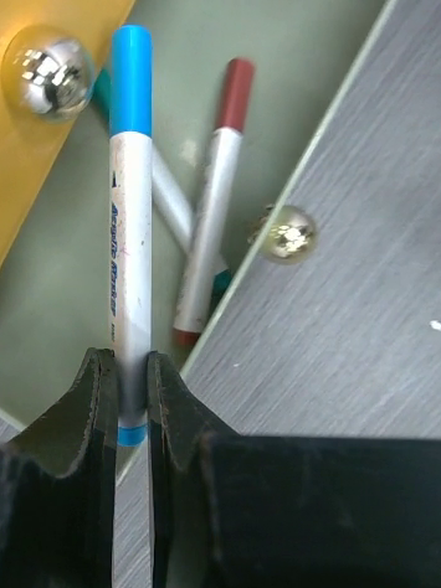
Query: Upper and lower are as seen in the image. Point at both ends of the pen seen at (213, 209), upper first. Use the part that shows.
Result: (244, 58) and (184, 344)
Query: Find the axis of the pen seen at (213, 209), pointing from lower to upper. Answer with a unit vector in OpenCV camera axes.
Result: [0.21, -0.98, -0.01]
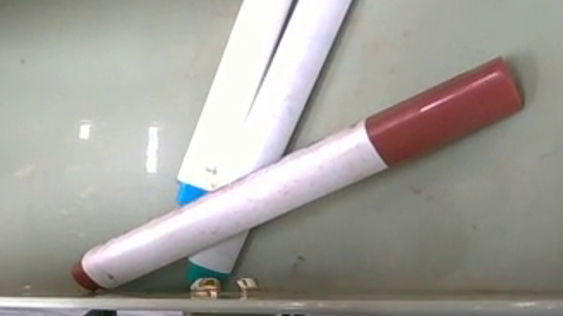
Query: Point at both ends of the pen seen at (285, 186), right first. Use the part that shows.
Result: (515, 82) and (75, 282)
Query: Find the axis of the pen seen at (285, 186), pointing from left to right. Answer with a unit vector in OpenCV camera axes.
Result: [0.86, -0.41, -0.30]
